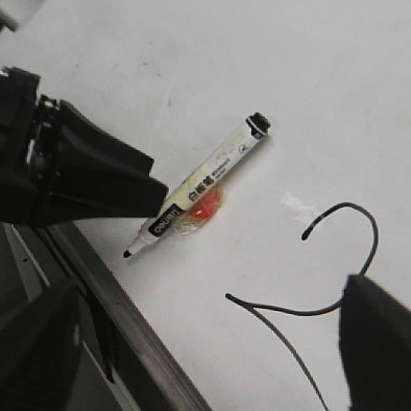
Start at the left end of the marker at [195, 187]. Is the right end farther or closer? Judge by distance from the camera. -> Closer
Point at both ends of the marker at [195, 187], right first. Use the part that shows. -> [265, 118] and [124, 257]
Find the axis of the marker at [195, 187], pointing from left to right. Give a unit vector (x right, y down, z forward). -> x=0.68, y=-0.67, z=-0.30
